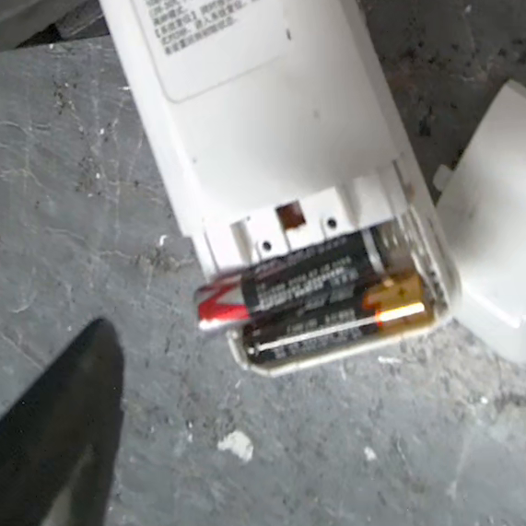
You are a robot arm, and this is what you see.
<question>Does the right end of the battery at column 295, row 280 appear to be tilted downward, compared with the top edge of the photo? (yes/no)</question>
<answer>No.</answer>
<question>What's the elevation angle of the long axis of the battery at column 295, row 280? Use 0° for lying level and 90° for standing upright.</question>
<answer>18 degrees.</answer>
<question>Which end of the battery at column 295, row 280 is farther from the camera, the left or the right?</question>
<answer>Left.</answer>
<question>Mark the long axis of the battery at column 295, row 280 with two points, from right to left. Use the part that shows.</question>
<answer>column 388, row 246 and column 197, row 316</answer>
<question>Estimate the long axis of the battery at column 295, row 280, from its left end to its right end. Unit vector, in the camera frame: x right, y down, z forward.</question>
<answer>x=0.90, y=-0.27, z=-0.34</answer>
